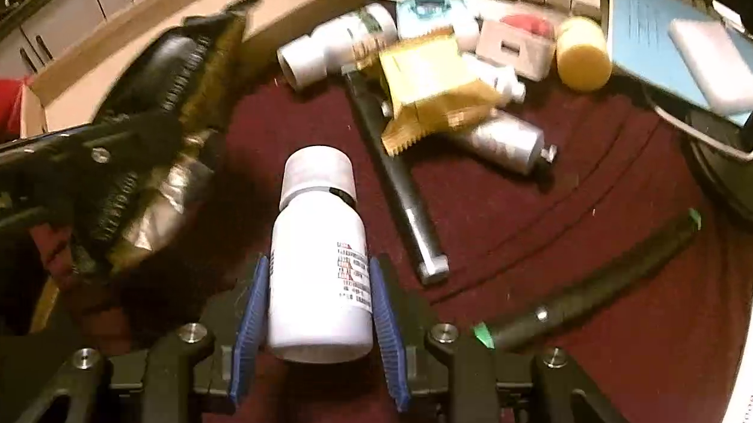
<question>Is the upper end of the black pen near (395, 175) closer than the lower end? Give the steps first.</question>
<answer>Ends: upper (347, 71); lower (438, 281)
Axis, lower to upper (right, down, forward): [-0.30, -0.82, 0.49]
Result: no</answer>
